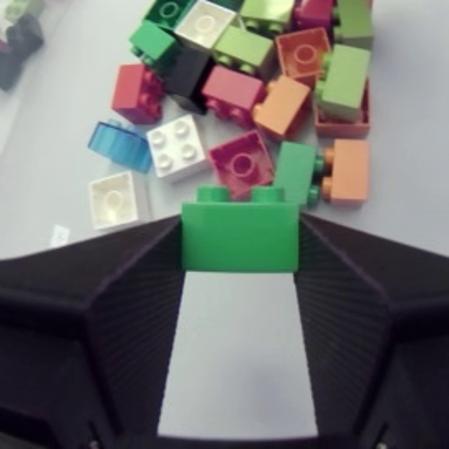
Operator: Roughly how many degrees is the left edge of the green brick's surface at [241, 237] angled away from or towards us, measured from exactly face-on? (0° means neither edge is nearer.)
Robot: Away from us by 1°
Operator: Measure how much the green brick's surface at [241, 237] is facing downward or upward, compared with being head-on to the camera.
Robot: Downward by 8°
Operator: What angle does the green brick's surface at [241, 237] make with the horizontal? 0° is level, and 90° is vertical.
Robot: 15°
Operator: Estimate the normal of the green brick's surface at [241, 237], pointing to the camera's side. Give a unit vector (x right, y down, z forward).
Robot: (-0.06, 0.10, -0.99)
